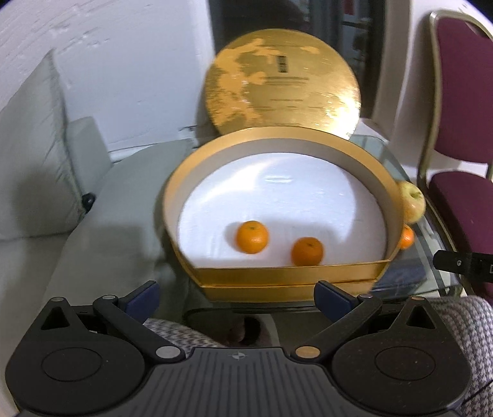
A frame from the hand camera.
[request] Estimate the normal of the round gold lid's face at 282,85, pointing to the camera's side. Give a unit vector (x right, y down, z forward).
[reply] [-0.06, 0.11, -0.99]
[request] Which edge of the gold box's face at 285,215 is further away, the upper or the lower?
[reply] upper
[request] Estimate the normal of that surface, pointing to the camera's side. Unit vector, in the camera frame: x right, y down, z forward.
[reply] [-0.07, -0.68, -0.73]
